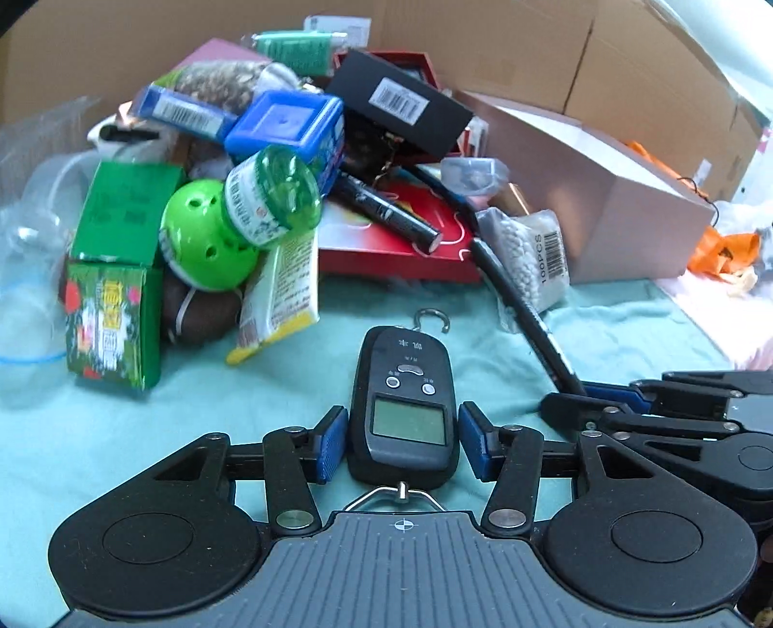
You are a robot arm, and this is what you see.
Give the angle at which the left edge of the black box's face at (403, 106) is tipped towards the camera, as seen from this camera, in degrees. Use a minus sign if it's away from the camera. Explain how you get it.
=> Normal (right, down, forward): (-0.10, 0.48, -0.87)
Result: -4
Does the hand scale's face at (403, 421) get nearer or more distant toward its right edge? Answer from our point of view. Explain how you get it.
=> Normal (right, down, forward): (0.19, -0.73, -0.66)
Result: more distant
